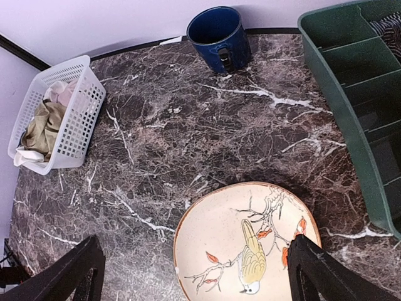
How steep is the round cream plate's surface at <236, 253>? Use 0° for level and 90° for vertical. 0 deg
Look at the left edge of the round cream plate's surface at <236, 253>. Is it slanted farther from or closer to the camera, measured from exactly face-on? farther
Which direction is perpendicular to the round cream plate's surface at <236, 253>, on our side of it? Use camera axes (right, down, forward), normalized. (-0.38, -0.27, -0.89)
